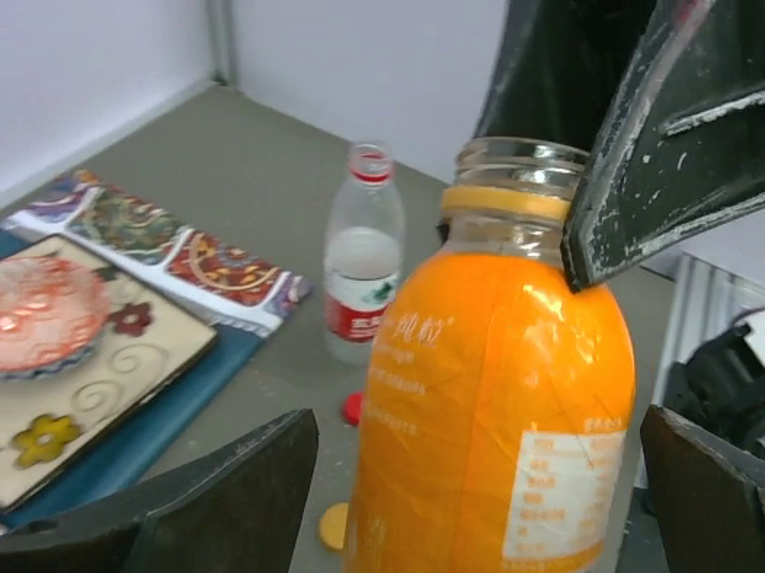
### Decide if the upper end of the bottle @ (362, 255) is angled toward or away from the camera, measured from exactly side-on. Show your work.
Ends: upper (380, 143); lower (345, 363)
Axis, lower to upper (right, down, forward): [0.16, -0.78, -0.60]
Result: Toward.

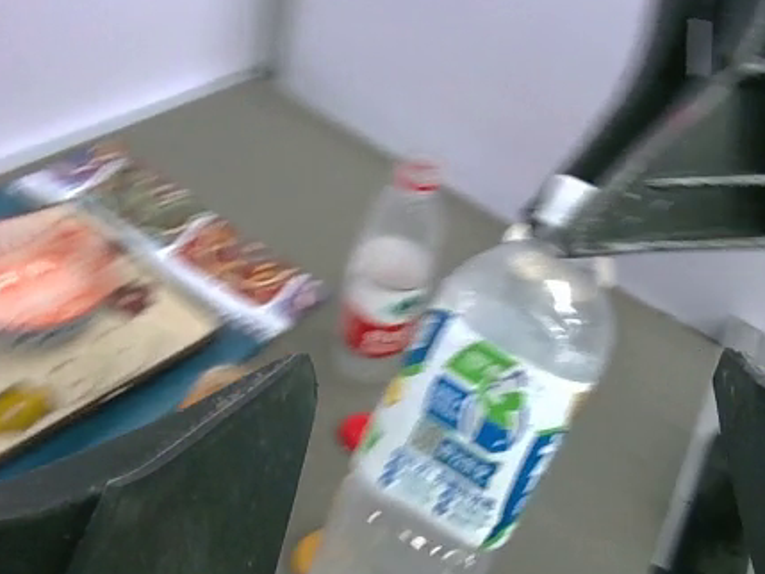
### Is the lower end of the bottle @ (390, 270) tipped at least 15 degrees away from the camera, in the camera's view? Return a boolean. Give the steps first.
Ends: lower (360, 380); upper (421, 160)
Axis, upper to lower (right, down, forward): [-0.21, 0.79, 0.57]
Result: True

